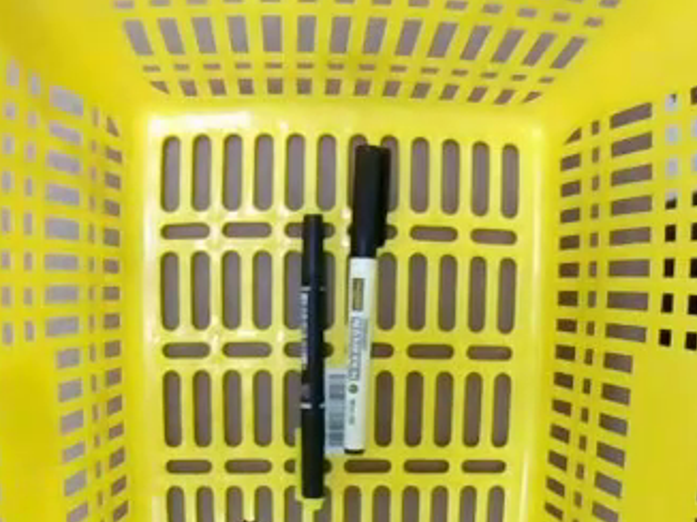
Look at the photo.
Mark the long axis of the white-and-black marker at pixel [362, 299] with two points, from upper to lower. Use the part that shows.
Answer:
[373, 146] and [351, 452]
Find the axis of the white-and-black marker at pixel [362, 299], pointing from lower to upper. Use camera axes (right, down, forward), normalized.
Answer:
x=0.07, y=-1.00, z=0.04
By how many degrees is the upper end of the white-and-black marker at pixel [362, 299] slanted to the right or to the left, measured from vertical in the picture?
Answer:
To the right by 4°.
